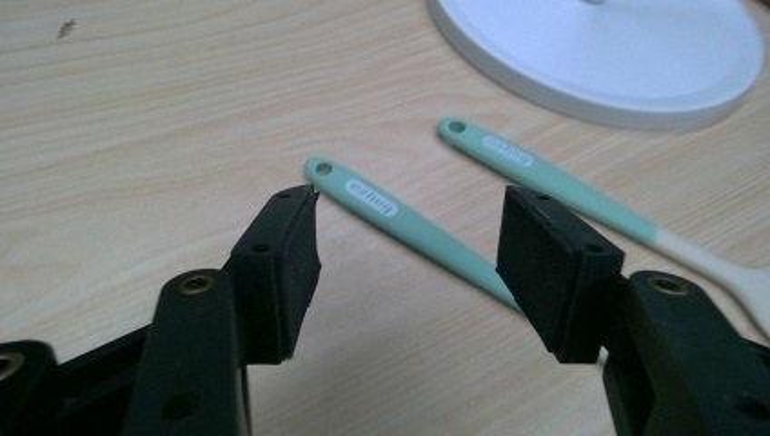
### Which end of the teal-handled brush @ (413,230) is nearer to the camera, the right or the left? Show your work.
Ends: right (524,299); left (306,164)
Axis, left to right (right, down, forward): (0.83, 0.52, -0.20)
Result: Right

